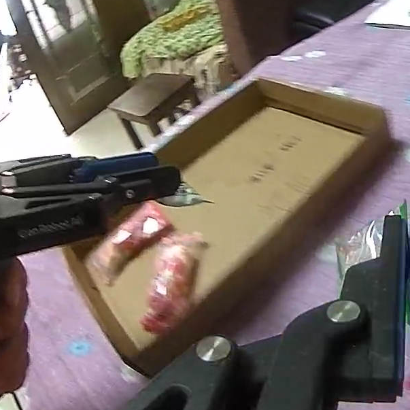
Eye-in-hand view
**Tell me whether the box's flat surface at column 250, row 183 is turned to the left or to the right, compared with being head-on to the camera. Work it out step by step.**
Normal (right, down, forward): [-0.44, -0.69, -0.57]
Result: to the left

